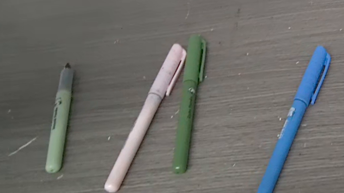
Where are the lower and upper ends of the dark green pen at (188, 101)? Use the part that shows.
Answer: (177, 173) and (199, 34)
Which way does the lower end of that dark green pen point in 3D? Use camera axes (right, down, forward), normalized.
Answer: (-0.14, 0.80, -0.58)
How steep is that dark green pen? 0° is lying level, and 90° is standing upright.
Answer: 1°.
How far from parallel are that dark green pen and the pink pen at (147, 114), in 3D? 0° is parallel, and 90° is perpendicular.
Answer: 16°.
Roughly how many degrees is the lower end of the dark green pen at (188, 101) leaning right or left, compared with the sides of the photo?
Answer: Left by 9°.
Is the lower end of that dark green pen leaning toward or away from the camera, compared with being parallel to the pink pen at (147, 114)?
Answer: Toward.
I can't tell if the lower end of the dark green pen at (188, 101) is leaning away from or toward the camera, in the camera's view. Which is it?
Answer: Toward.
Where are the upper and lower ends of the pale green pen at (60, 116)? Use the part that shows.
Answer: (68, 63) and (52, 173)
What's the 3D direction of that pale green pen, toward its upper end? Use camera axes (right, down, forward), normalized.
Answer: (-0.10, -0.74, 0.67)
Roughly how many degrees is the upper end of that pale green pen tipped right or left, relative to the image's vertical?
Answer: Right by 8°.
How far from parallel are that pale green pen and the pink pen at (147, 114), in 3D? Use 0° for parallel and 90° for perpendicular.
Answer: 31°.
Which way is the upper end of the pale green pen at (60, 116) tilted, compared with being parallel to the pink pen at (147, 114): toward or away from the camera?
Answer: Away.
